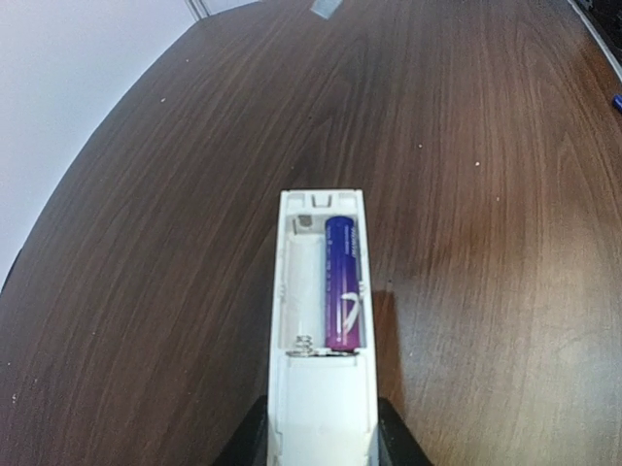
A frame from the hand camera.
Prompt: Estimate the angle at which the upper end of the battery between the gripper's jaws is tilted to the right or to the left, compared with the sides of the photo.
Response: 0°

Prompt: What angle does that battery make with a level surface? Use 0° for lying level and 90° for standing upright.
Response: 1°

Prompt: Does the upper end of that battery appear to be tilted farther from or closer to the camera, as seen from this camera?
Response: farther from the camera

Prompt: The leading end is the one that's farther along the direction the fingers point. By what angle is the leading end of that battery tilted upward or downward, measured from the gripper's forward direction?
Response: upward by 35°

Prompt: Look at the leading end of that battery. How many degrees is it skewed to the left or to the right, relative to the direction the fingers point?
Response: to the right by 1°

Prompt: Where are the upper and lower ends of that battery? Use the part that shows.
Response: (340, 216) and (341, 351)

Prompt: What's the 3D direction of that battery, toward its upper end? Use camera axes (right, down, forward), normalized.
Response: (0.04, -0.84, 0.54)

